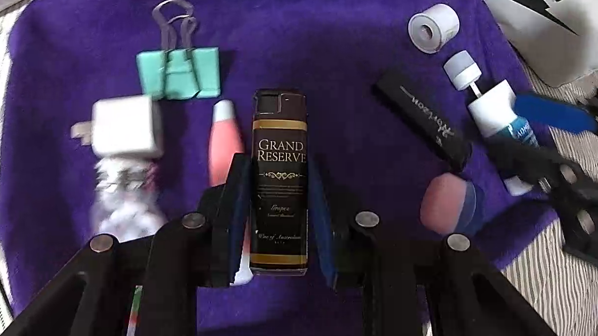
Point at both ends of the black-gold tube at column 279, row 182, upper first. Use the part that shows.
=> column 278, row 89 and column 280, row 275
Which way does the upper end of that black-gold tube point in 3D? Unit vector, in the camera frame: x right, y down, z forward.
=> [-0.03, -0.99, 0.16]
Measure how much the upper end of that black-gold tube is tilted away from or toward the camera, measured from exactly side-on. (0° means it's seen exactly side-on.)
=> 7 degrees away
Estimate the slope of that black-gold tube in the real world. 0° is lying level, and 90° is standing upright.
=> 2 degrees
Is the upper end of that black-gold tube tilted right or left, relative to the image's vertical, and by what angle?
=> 1 degree left
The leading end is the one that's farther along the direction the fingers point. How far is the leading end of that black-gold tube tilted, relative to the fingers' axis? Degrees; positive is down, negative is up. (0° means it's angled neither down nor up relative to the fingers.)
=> -50
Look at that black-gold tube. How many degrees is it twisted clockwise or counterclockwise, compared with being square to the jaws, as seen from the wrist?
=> 1 degree counterclockwise
